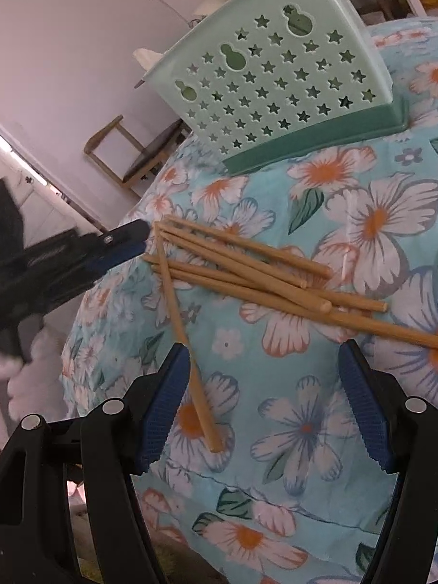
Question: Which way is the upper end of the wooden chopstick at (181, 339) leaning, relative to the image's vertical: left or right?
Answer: Left

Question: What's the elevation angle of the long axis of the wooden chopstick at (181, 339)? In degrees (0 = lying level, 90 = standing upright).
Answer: 2 degrees

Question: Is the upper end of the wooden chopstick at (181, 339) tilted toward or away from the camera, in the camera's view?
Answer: Away

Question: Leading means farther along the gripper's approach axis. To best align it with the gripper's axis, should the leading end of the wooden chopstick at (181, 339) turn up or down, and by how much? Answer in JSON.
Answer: {"turn": "down", "degrees": 21}

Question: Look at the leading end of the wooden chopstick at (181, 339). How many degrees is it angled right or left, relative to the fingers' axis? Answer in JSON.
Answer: {"direction": "left", "degrees": 25}

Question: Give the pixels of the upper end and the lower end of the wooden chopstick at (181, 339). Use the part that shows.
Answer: (154, 223) and (219, 452)

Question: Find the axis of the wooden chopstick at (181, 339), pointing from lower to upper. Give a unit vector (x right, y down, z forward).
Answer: (-0.28, -0.58, 0.77)

